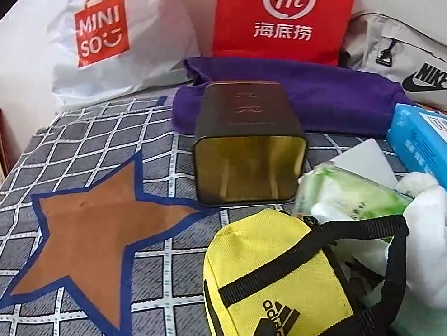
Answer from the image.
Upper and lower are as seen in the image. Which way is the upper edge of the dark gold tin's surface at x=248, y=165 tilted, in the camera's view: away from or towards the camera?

towards the camera

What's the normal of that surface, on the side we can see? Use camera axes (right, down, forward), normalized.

(0.01, 0.59, -0.81)

